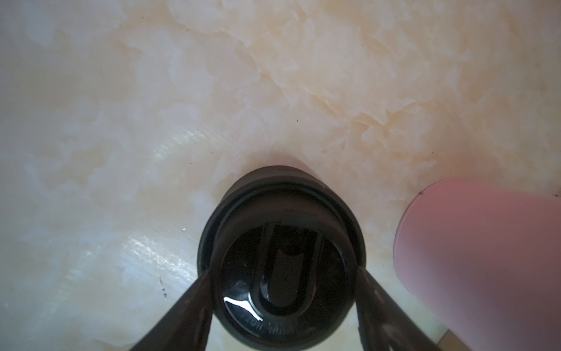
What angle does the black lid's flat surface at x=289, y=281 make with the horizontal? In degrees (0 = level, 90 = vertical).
9°.
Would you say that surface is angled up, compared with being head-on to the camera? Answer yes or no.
No.
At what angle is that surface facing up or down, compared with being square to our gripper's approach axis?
20° up.
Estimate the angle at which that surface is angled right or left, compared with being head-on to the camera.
4° right.
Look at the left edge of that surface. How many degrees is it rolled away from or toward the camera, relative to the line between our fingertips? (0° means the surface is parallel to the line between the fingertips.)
1° toward.
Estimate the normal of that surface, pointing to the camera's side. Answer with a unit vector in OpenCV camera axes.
x=0.01, y=0.15, z=-0.99
